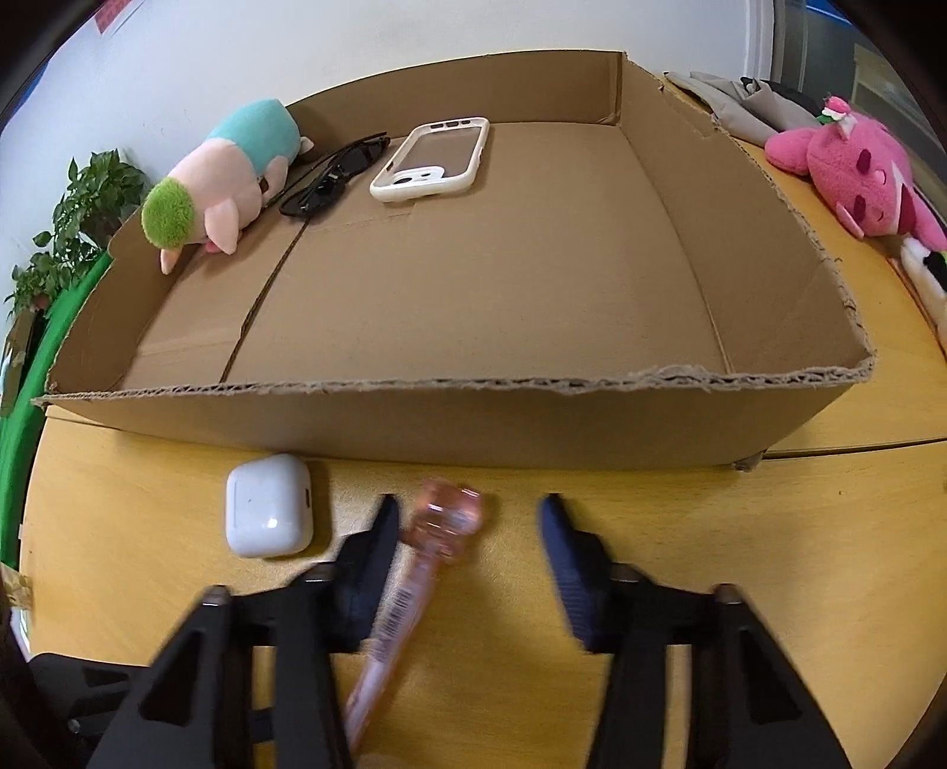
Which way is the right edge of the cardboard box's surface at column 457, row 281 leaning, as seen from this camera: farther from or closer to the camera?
Closer to the camera.

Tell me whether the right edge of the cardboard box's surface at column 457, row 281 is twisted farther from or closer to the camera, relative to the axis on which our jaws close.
Closer to the camera.

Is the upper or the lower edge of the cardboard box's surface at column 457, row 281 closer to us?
The lower edge.

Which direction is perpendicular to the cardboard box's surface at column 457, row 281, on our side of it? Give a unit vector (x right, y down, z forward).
(-0.15, -0.49, -0.86)

